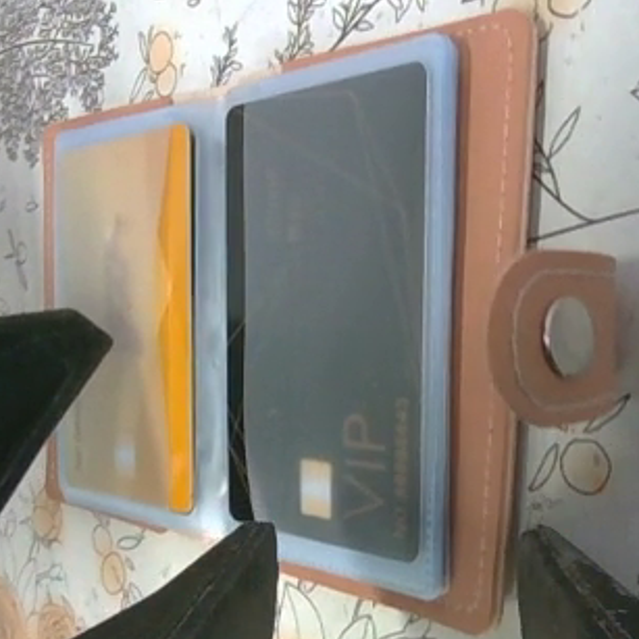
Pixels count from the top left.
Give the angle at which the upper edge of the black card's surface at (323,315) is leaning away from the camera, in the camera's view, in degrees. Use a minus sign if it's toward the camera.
0
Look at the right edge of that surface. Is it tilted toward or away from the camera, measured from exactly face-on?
toward the camera
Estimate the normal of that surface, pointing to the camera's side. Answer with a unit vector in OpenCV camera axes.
[-0.72, 0.00, -0.70]
